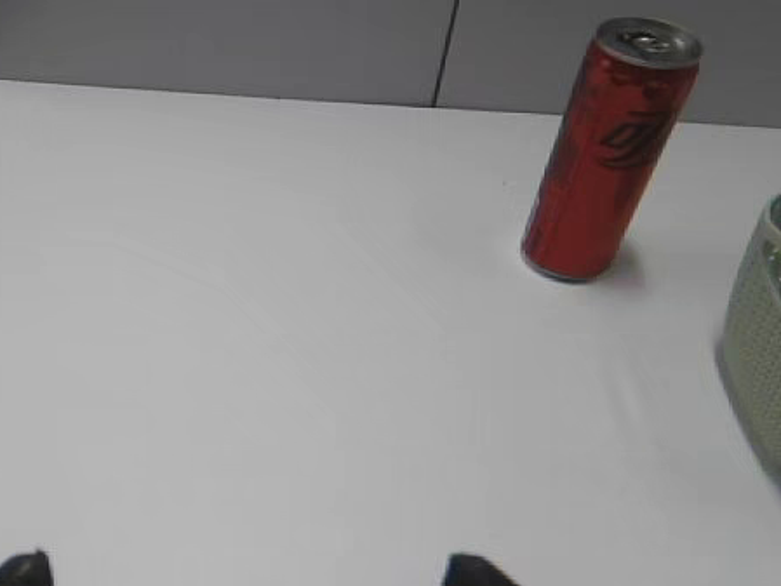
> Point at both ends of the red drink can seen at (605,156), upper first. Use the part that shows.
(656,20) and (559,279)
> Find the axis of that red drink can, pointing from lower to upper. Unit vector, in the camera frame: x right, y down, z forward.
(0.12, -0.73, -0.68)
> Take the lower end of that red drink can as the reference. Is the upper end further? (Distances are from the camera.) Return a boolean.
False
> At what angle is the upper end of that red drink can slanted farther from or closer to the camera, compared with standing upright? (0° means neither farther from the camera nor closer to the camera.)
Closer to the camera by 3°
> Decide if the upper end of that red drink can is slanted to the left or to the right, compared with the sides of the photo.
To the right
